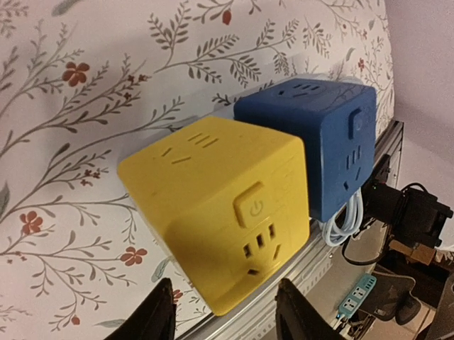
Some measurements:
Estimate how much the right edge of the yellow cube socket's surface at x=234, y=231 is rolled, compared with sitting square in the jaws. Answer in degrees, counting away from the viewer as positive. 34
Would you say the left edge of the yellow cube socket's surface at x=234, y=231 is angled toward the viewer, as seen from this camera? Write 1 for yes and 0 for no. 1
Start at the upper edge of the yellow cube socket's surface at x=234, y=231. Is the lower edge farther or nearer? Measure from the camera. Farther
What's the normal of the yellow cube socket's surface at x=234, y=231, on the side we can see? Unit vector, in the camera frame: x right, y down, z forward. [0.57, 0.28, -0.77]
